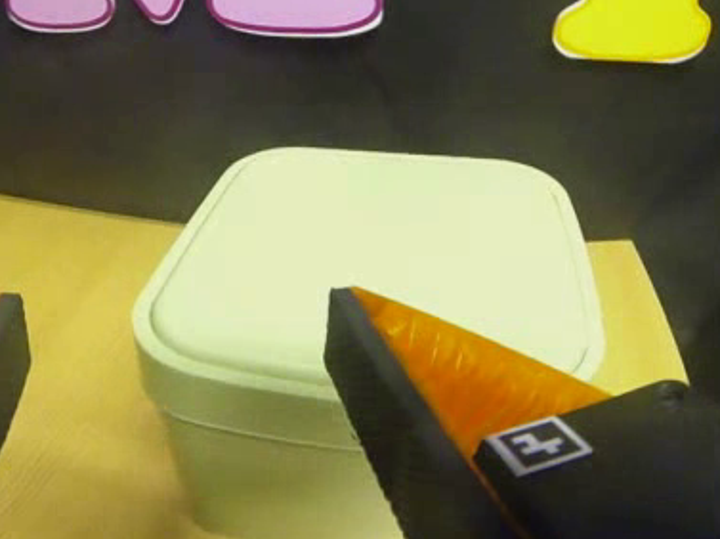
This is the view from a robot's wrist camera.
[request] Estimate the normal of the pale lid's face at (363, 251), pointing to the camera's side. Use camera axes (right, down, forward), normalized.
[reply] x=0.06, y=-0.74, z=-0.67
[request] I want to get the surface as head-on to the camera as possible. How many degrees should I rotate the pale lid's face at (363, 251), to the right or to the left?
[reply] turn it 5 degrees left
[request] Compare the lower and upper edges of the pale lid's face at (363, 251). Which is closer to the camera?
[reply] lower
